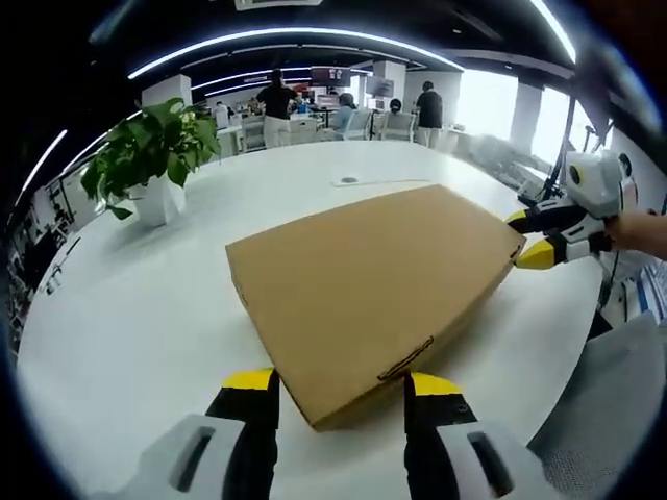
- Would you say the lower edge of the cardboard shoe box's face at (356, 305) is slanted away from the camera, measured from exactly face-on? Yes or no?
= No.
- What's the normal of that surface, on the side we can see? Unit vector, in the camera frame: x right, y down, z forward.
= x=0.02, y=-0.76, z=-0.65
